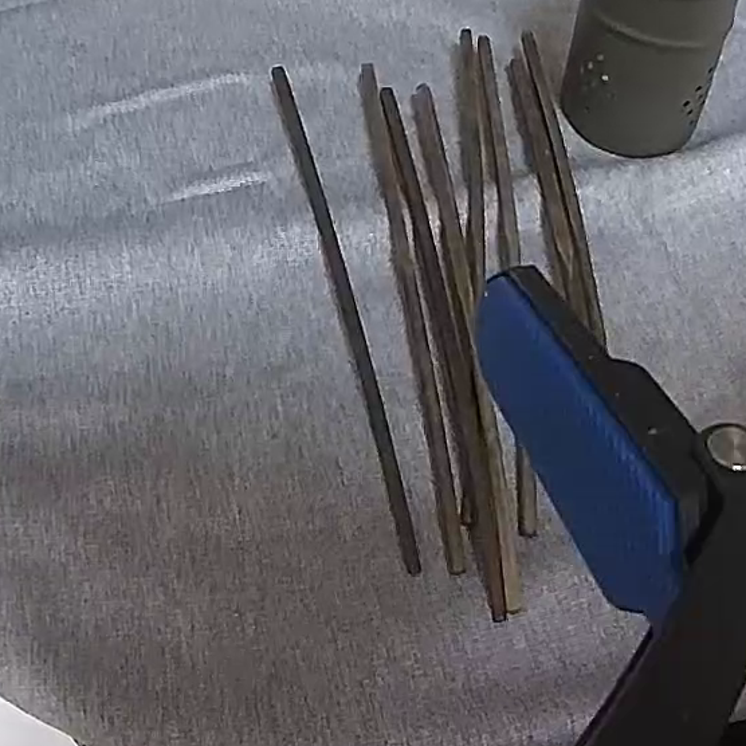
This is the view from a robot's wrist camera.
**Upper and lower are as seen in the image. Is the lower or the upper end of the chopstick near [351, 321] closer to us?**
the lower end

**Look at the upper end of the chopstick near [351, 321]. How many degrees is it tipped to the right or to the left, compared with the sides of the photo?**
15° to the left

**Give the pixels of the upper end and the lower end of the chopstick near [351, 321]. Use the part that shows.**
[276, 67] and [415, 575]

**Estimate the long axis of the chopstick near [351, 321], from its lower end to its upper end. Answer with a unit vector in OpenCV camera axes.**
[-0.25, -0.86, 0.44]

